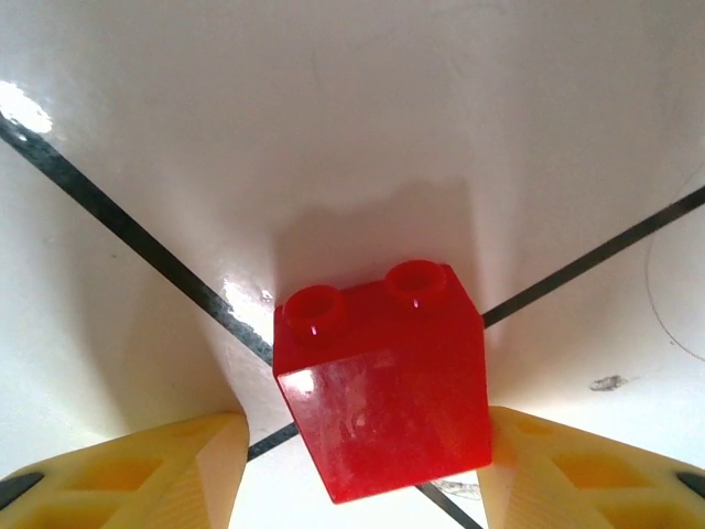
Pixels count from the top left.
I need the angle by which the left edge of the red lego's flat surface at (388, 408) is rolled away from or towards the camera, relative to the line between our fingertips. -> Towards by 9°
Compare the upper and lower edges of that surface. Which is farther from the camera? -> Lower
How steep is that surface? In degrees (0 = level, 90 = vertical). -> 6°
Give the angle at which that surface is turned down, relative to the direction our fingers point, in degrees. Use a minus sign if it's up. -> 0
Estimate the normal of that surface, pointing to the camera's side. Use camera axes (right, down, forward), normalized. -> [0.15, 0.44, -0.89]
